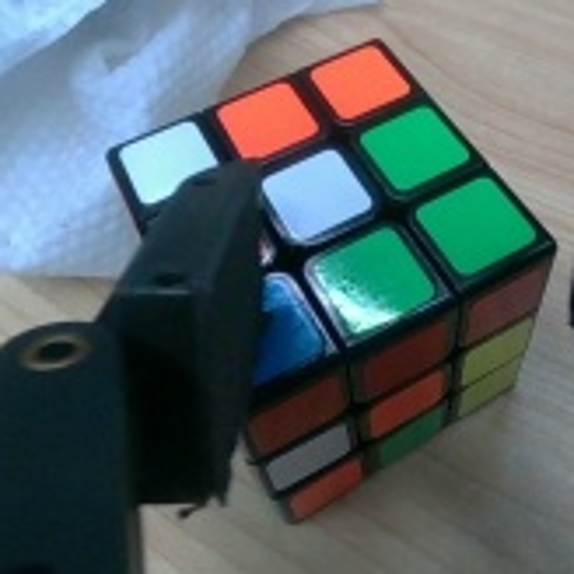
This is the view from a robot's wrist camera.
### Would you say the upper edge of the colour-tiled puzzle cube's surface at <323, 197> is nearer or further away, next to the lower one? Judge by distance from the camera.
further away

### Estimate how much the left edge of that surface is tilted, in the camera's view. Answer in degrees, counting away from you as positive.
2

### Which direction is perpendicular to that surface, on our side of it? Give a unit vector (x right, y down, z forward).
(-0.07, -0.46, -0.89)

